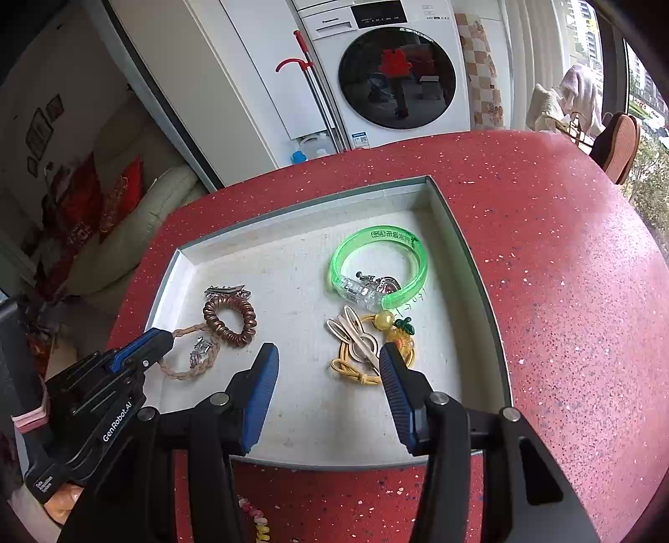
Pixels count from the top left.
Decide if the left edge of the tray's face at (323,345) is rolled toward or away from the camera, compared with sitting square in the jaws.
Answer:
away
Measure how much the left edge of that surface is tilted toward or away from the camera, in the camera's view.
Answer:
21 degrees away
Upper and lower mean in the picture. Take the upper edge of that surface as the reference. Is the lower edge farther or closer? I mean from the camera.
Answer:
closer
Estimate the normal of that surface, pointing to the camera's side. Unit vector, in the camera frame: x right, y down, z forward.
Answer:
(-0.30, -0.57, -0.76)
